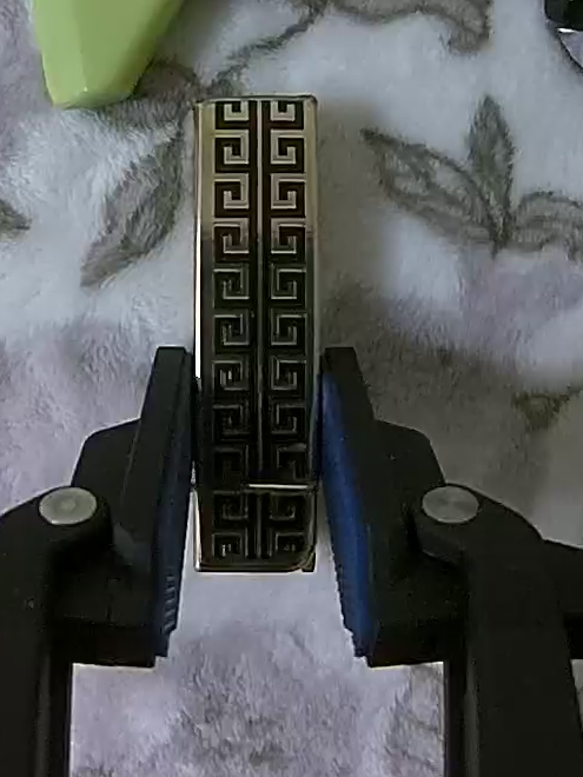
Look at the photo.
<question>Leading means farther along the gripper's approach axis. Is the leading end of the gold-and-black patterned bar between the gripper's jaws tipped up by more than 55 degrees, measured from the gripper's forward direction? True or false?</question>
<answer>True</answer>
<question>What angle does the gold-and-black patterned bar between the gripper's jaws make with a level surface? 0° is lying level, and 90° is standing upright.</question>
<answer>2 degrees</answer>
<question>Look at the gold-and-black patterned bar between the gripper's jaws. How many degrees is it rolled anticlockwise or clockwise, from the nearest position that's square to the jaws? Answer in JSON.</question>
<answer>{"direction": "anticlockwise", "degrees": 1}</answer>
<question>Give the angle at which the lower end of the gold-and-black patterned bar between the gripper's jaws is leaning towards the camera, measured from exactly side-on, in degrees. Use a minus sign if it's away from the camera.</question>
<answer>-3</answer>
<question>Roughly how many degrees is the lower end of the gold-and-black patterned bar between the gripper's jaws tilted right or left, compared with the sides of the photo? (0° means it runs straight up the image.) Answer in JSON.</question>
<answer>{"direction": "right", "degrees": 1}</answer>
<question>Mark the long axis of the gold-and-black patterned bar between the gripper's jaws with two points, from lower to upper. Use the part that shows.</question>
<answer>(259, 573) and (253, 94)</answer>
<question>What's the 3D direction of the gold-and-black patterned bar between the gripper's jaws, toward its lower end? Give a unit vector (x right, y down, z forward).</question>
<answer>(0.01, 0.99, 0.12)</answer>
